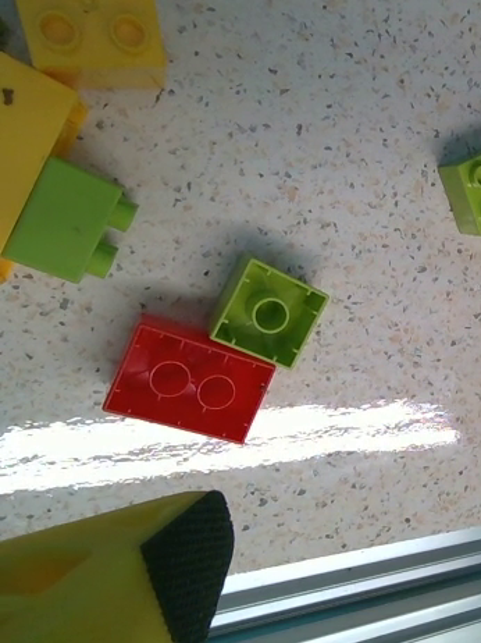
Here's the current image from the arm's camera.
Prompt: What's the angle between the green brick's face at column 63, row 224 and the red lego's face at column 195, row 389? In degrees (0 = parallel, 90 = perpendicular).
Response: 4 degrees

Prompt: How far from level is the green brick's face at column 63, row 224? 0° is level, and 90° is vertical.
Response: 0 degrees

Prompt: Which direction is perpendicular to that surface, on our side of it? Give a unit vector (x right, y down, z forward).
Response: [0.12, 0.21, -0.97]

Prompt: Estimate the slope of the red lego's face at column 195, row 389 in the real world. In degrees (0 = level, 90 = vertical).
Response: 4 degrees

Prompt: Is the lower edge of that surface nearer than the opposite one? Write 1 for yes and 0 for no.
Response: 0

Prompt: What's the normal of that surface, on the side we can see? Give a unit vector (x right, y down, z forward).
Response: [0.08, 0.16, -0.98]

